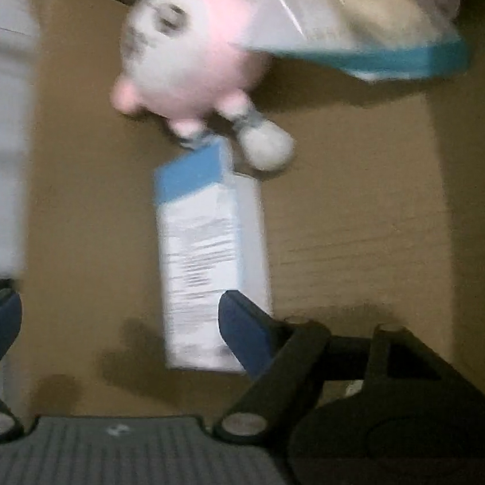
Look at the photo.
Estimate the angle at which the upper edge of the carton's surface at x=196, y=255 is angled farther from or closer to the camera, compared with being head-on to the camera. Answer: 3 degrees farther
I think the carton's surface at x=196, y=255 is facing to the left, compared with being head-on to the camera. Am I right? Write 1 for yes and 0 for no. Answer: 1
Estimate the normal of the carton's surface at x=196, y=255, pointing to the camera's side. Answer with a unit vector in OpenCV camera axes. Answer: (-0.61, -0.06, -0.79)
